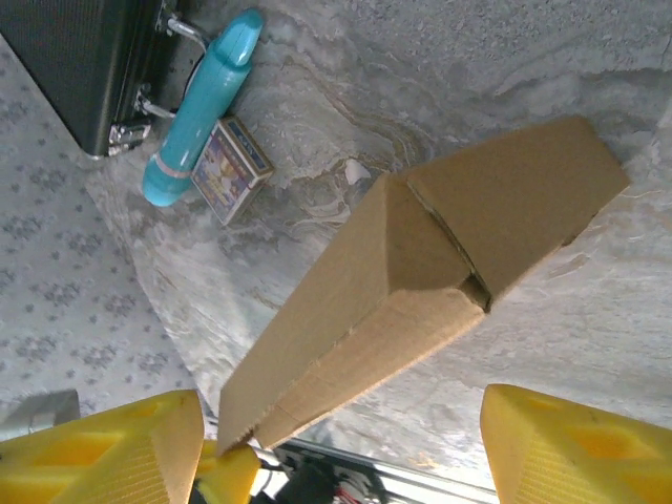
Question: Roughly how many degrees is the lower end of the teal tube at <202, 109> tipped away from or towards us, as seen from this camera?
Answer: away by 45 deg

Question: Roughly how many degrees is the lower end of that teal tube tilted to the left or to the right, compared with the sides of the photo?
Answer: left by 29 deg

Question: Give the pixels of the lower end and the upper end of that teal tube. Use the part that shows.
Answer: <151, 203> and <256, 10>

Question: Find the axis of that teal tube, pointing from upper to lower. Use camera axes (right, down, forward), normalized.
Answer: (-0.59, 0.42, 0.69)

